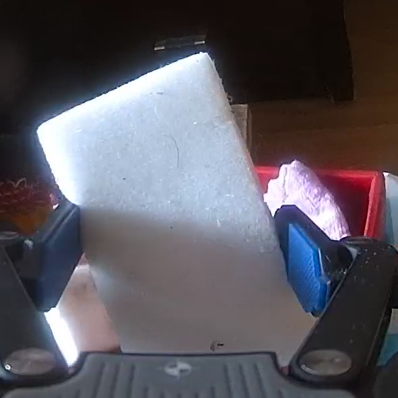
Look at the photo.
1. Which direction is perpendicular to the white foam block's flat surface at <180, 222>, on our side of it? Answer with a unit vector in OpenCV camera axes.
(-0.14, 0.08, -0.99)
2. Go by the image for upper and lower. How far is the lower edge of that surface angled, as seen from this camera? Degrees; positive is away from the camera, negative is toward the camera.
7
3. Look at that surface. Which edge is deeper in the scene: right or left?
the left edge
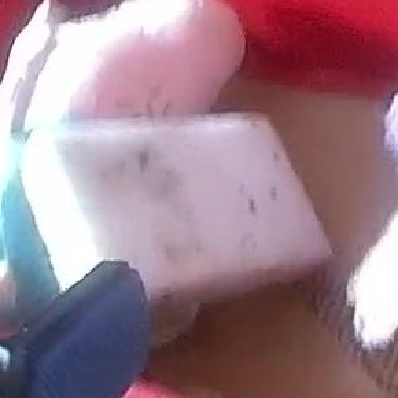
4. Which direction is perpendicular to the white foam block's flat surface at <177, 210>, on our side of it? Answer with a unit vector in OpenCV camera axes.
(0.49, -0.50, -0.72)
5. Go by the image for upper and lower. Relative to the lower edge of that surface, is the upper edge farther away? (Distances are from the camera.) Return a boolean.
true
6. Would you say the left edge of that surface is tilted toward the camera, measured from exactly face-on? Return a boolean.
true
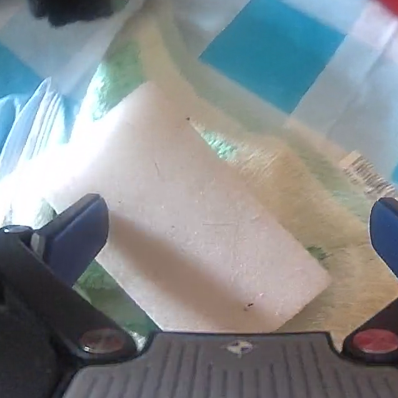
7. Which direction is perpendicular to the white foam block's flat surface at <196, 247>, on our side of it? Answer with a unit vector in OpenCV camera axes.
(-0.06, 0.01, -1.00)
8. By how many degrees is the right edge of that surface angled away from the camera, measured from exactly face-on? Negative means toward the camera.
-4
